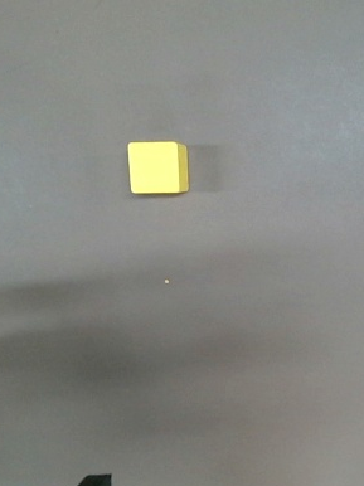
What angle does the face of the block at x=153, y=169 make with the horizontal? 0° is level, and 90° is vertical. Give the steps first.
Normal (right, down, forward): (-0.21, 0.14, -0.97)
Up: (-0.22, 0.12, -0.97)
Result: 1°
